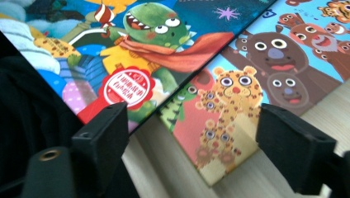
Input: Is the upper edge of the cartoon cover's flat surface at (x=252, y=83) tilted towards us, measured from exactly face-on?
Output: No
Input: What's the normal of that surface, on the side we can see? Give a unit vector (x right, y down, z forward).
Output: [-0.04, -0.53, -0.85]
